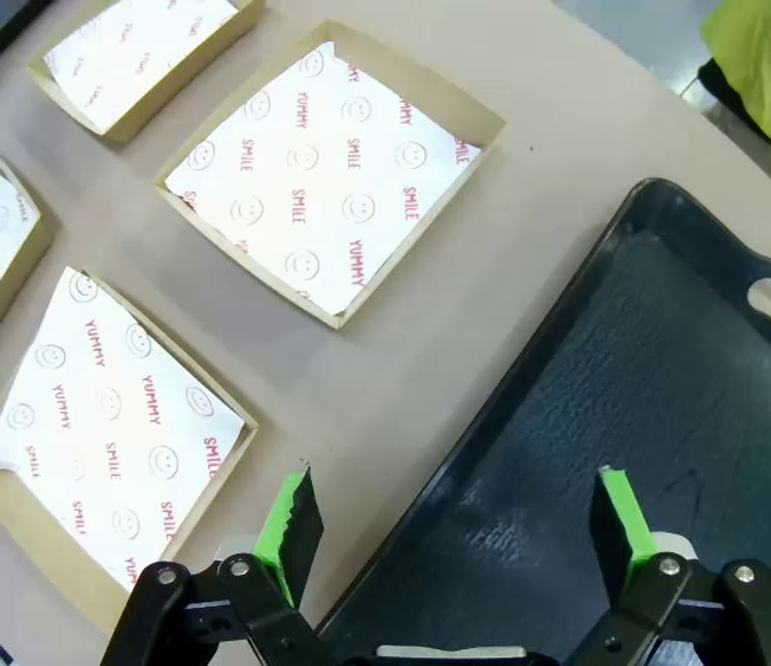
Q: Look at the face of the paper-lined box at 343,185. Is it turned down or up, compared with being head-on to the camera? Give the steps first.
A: Normal (right, down, forward): [0.01, -0.17, -0.99]
Result: Up.
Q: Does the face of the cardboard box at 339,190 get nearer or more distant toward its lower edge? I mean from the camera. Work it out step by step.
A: Normal (right, down, forward): [0.00, -0.17, -0.99]
Result: Nearer.
